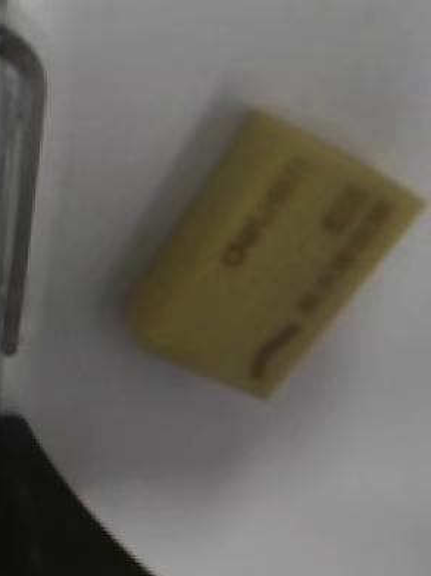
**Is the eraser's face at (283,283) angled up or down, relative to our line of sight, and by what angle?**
down by 27 degrees

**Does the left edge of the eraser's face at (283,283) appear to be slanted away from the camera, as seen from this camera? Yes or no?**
no

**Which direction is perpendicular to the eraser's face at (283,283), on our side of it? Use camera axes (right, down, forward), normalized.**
[0.33, 0.42, -0.85]

